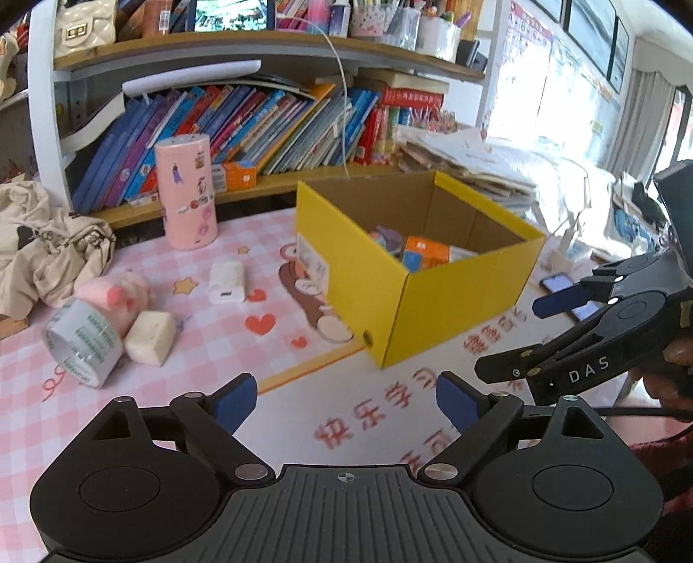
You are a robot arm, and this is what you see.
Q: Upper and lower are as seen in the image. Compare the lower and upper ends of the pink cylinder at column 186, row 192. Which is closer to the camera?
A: The upper end
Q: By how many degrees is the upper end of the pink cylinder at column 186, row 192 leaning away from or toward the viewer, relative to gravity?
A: Away from the viewer by 2 degrees
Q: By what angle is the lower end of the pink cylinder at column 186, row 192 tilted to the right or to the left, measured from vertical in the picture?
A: To the right by 5 degrees
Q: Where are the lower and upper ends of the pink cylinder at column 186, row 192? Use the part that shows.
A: column 193, row 248 and column 182, row 135
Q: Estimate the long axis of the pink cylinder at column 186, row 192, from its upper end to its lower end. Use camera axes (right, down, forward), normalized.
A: (-0.11, 0.82, 0.56)
